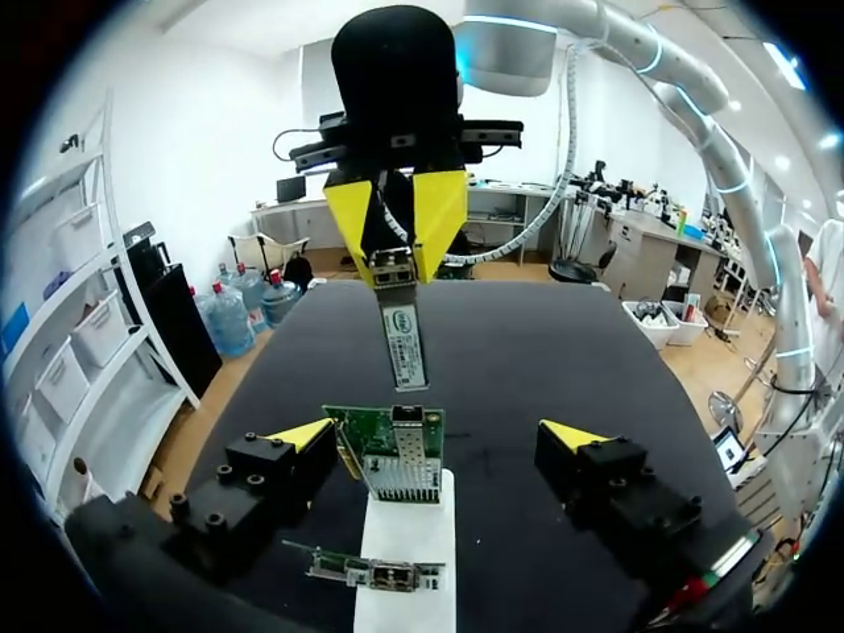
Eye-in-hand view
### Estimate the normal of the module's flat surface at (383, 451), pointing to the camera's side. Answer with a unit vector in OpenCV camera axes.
[-0.03, 0.44, -0.90]

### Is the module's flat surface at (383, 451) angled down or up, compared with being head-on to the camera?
down

